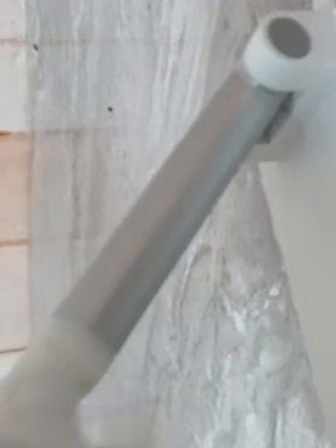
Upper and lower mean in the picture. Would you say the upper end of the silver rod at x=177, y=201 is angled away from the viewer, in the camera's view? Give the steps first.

Ends: upper x=262, y=75; lower x=85, y=337
Axis, lower to upper (right, down, forward): x=0.49, y=-0.76, z=0.42
Result: Yep

